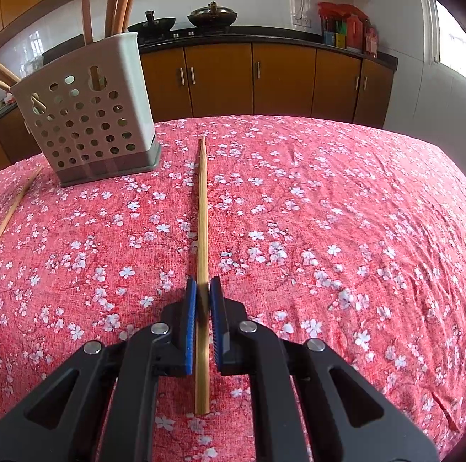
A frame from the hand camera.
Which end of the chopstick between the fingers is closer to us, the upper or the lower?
Lower.
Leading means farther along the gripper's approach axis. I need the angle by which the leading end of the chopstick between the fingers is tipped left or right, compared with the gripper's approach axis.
0 deg.
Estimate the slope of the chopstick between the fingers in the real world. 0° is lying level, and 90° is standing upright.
1 deg.
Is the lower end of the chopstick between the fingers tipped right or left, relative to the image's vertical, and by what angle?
0 deg.
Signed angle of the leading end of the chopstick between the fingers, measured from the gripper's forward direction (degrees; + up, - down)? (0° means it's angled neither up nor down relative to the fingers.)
36
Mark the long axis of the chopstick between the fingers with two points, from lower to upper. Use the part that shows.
(202, 414) and (203, 136)
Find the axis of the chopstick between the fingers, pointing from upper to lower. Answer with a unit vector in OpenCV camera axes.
[0.08, 0.77, -0.63]
